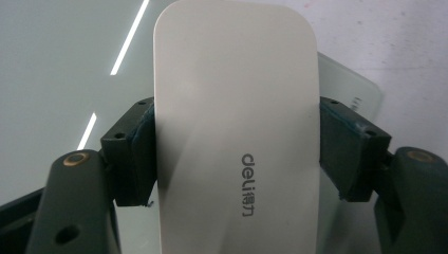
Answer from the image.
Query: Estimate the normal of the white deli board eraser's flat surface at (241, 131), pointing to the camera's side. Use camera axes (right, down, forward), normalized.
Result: x=0.09, y=0.07, z=-0.99
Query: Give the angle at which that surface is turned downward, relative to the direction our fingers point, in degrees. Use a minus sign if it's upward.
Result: -13
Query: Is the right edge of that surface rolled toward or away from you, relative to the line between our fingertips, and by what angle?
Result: 5 deg away from me
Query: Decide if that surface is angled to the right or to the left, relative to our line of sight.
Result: to the right
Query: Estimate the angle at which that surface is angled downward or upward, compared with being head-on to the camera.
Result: 5 deg downward
